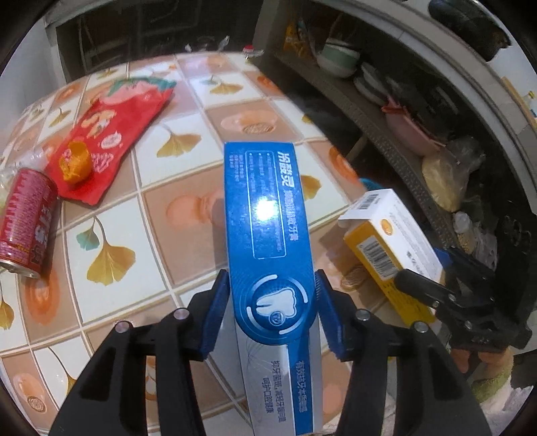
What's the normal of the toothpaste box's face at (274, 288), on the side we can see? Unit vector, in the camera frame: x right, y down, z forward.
[0.15, -0.30, -0.94]
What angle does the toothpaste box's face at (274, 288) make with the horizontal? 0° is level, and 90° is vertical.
10°
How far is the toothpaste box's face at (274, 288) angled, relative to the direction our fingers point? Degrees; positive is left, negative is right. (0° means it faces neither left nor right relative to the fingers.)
-9
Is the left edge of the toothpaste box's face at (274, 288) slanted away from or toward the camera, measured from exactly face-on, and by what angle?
10° toward
